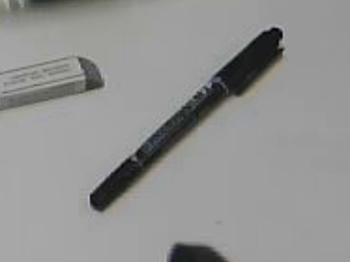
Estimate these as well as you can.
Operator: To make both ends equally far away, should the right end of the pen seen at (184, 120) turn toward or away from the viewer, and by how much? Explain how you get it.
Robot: Ends: right (282, 33); left (90, 204)
Axis, left to right (right, down, forward): [0.62, -0.58, 0.53]
Result: Turn it 33 deg toward the viewer.
